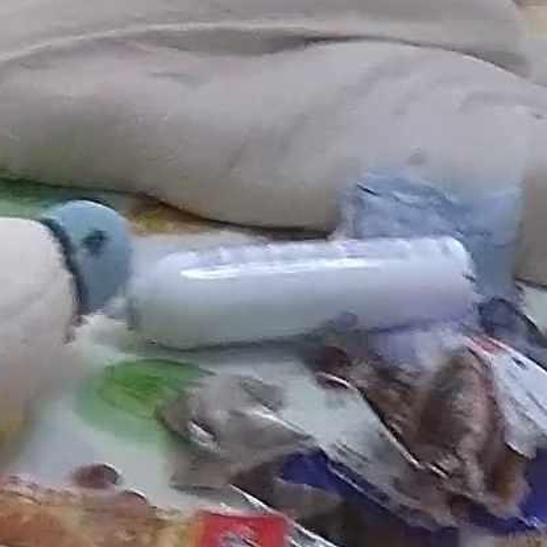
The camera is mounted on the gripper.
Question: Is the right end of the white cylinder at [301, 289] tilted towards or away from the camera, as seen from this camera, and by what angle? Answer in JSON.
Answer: {"direction": "away", "degrees": 15}

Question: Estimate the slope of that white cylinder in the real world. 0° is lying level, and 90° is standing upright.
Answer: 11°

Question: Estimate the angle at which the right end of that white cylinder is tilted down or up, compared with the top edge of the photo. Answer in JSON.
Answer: {"direction": "up", "degrees": 6}

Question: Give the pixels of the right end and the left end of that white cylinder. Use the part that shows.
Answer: [476, 273] and [127, 312]

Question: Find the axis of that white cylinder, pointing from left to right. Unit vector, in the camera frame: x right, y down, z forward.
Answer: x=0.97, y=-0.10, z=0.23

